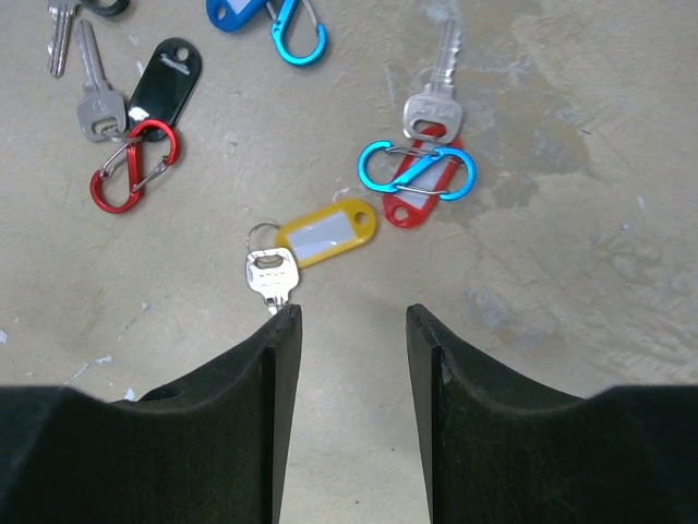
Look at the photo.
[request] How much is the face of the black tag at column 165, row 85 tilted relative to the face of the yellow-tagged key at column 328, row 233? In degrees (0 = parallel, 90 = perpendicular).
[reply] 6°.
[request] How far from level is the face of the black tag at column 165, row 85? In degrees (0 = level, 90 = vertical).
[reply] 1°.
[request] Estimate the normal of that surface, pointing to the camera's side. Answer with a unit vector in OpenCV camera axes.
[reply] x=-0.05, y=0.11, z=-0.99
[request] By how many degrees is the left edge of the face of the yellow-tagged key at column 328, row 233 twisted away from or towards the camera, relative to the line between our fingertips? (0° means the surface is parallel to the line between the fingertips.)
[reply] Away from the camera by 5°.
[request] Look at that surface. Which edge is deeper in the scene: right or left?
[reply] The left edge.
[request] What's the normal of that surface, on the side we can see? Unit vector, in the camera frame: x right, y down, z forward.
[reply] x=-0.11, y=0.20, z=-0.97
